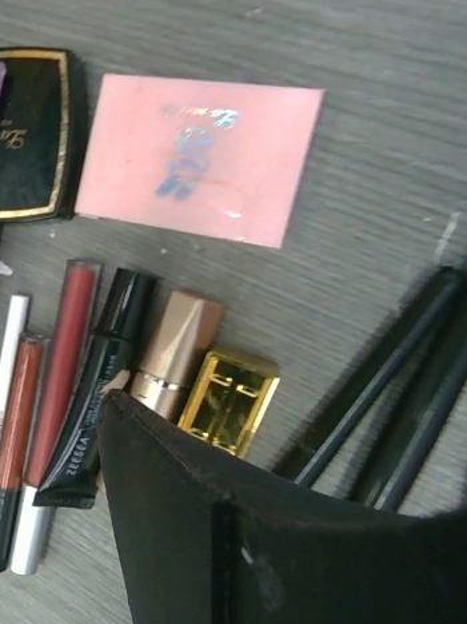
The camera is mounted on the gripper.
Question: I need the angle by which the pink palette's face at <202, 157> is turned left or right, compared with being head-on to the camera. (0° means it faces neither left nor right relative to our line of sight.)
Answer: 6 degrees left

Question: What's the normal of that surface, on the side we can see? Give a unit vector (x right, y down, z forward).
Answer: (-0.04, 0.05, -1.00)

